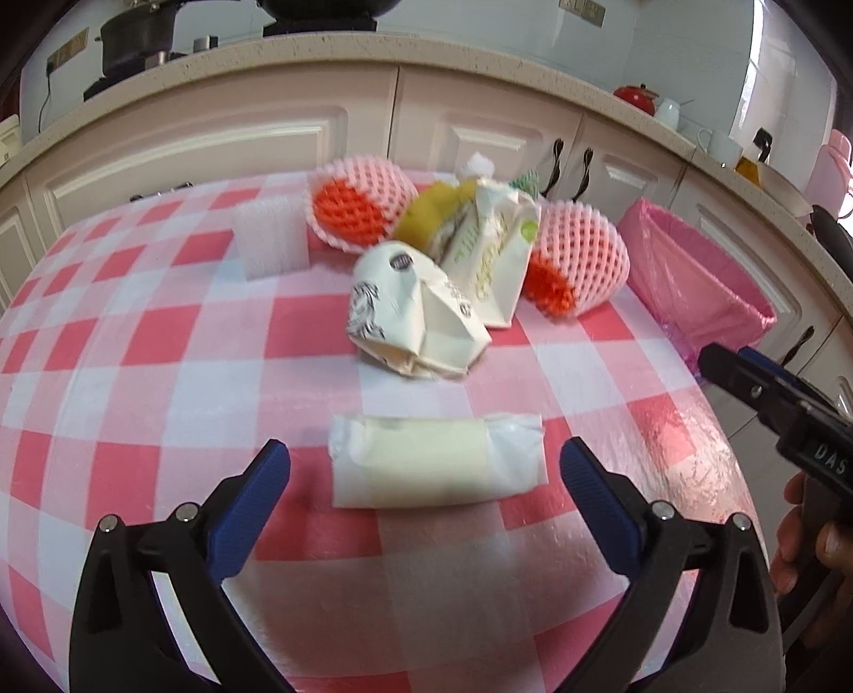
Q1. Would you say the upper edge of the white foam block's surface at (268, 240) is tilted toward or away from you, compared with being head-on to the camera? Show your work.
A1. Normal (right, down, forward): (0.32, 0.72, -0.62)
Result: toward

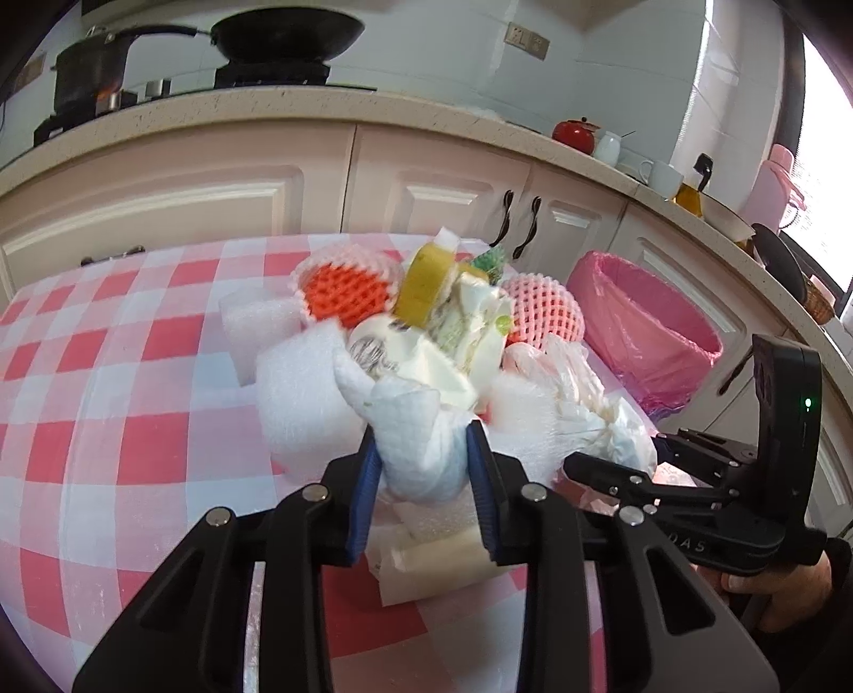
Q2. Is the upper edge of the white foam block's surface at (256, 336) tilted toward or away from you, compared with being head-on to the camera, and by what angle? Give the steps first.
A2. Normal (right, down, forward): (0.47, 0.61, -0.64)
Result: toward by 36 degrees

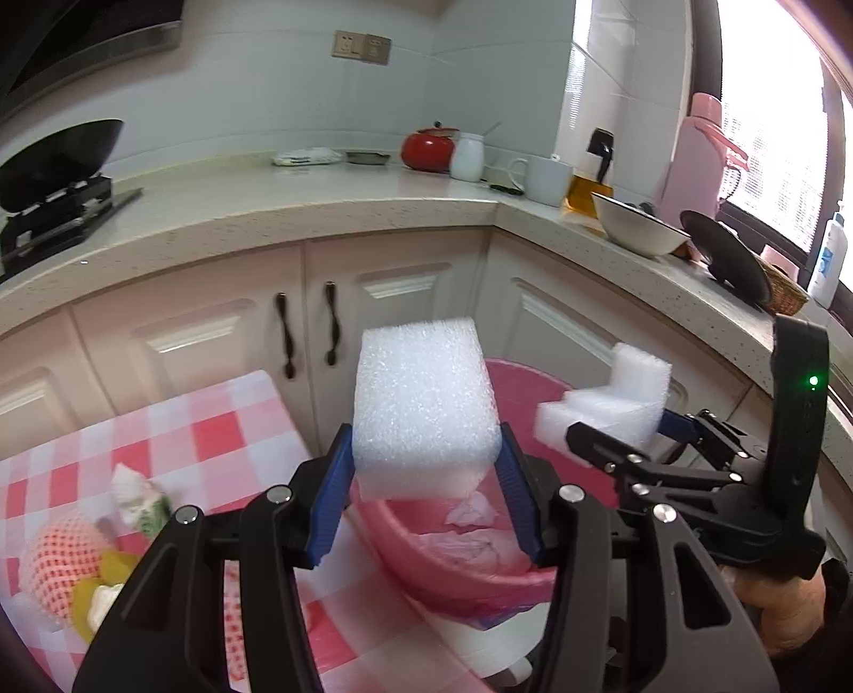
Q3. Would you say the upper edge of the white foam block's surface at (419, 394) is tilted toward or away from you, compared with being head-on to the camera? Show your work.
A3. Normal (right, down, forward): (0.09, -0.61, -0.79)
Result: away

